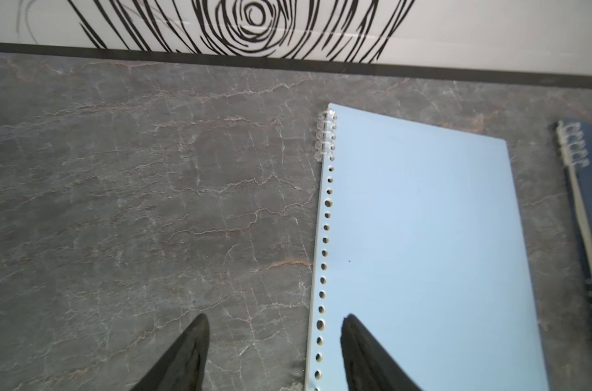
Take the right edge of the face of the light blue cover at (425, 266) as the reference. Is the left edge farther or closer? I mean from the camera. closer
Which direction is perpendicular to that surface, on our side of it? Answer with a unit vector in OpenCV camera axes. [0.20, -0.26, -0.94]
